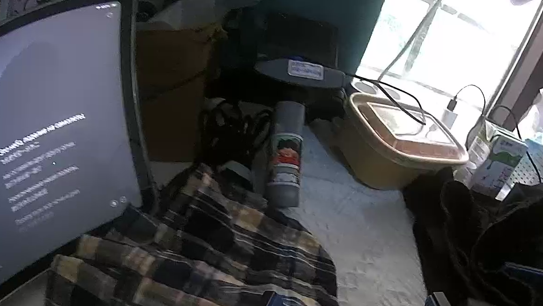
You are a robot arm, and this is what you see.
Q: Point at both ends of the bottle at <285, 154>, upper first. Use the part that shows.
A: <290, 101> and <281, 207>
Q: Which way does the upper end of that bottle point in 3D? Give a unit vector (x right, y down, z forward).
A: [0.09, -0.91, 0.39]
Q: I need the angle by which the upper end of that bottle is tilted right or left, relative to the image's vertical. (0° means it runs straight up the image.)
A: 5 degrees right
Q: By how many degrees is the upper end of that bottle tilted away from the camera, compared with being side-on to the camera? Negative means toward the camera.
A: 24
